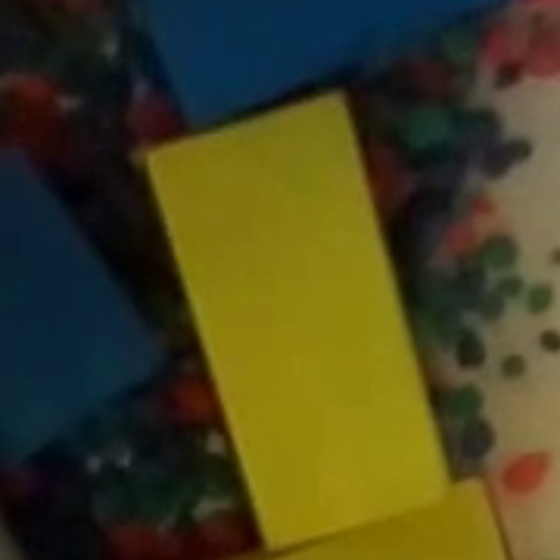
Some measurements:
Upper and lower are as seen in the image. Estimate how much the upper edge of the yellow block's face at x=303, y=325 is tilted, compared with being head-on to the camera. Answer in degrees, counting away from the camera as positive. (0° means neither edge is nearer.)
-8
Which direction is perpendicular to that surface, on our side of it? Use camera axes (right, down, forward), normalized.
(0.01, 0.11, -0.99)
